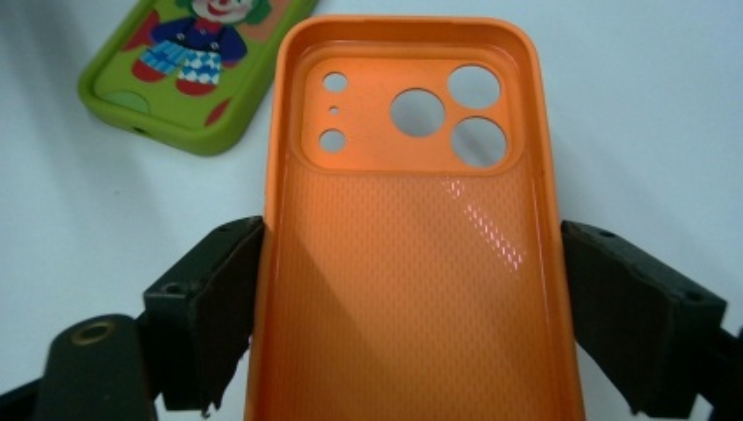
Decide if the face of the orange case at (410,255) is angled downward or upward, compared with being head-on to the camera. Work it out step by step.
Normal (right, down, forward): x=-0.02, y=-0.28, z=-0.96
Result: Up
